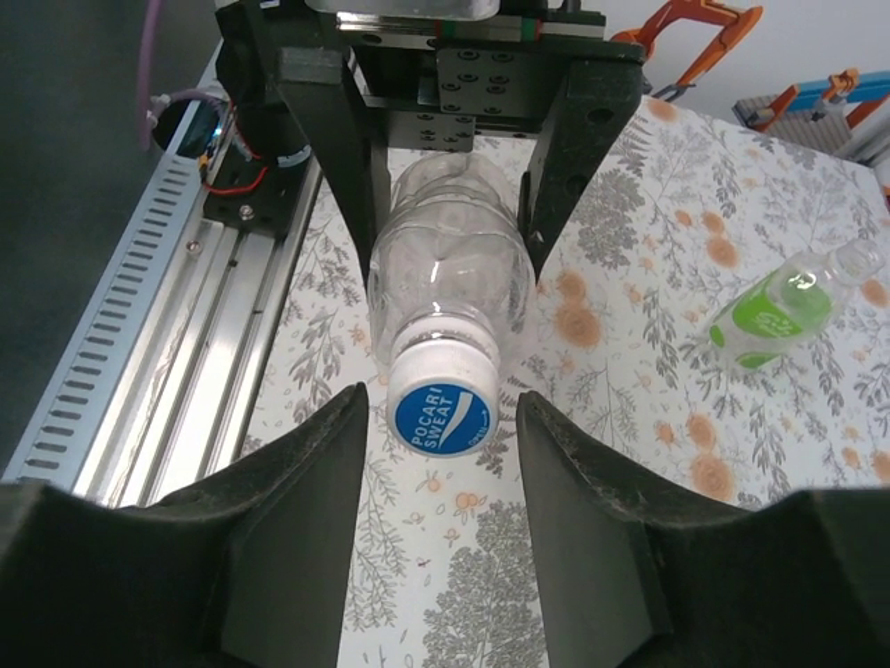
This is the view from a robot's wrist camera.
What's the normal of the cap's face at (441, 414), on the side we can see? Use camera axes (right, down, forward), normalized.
(-0.02, 0.53, -0.85)
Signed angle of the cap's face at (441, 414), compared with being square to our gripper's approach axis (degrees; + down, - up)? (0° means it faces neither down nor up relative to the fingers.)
-18
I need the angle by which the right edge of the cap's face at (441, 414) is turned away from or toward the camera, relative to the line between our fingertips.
1° toward
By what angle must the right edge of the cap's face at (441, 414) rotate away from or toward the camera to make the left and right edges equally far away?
turn it 2° away from the camera
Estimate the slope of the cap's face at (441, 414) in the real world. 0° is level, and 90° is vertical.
61°
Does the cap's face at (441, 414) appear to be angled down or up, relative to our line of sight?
down
